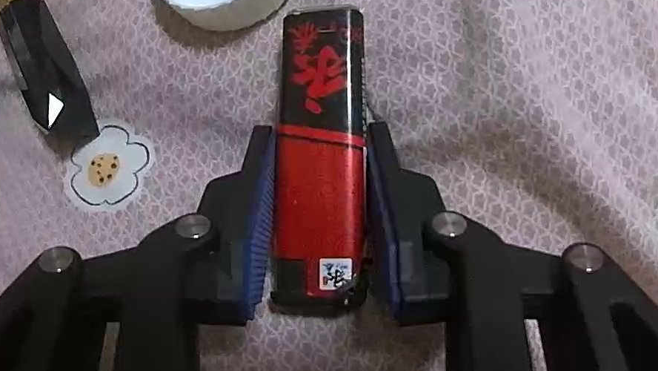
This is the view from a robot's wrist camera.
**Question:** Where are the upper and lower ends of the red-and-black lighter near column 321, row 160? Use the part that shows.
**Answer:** column 322, row 7 and column 320, row 312

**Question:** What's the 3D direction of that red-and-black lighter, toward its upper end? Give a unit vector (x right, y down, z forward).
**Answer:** (0.00, -0.99, 0.13)

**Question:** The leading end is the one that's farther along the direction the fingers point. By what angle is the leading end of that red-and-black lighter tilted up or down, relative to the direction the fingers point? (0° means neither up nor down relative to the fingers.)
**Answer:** Up by 47°.

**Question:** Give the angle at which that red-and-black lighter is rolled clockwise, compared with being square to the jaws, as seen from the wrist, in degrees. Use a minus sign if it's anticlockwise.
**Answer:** 0

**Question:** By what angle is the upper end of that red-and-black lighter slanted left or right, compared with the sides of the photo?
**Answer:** 0°.

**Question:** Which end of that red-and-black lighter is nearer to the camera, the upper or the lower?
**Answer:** Lower.

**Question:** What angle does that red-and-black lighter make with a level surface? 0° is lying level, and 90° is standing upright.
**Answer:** 2°.

